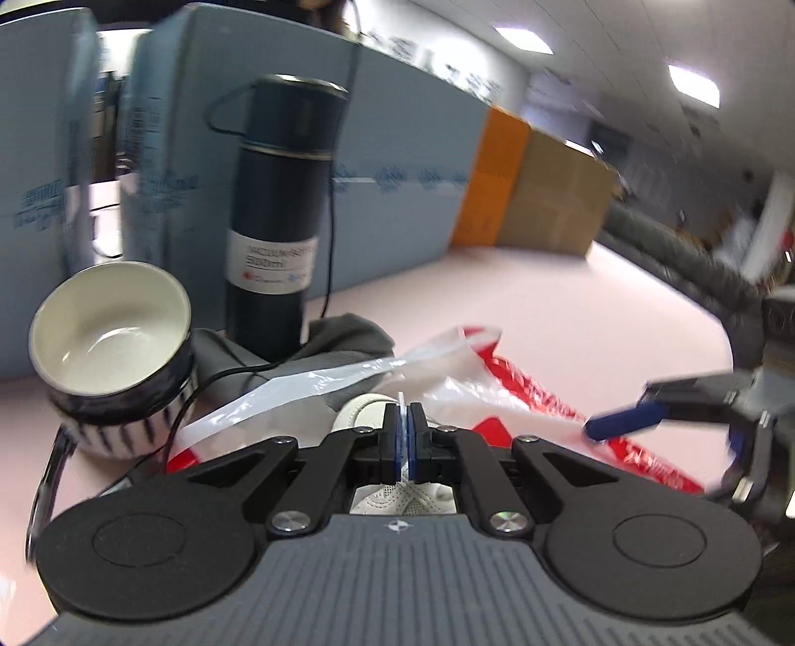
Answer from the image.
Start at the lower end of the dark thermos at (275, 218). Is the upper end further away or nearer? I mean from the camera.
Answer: Nearer
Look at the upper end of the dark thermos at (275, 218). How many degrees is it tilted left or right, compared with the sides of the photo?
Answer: 9 deg right
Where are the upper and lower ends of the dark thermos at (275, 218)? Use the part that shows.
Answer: (304, 78) and (261, 362)
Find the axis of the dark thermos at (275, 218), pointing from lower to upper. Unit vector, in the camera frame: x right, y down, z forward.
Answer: (0.25, -0.85, -0.47)
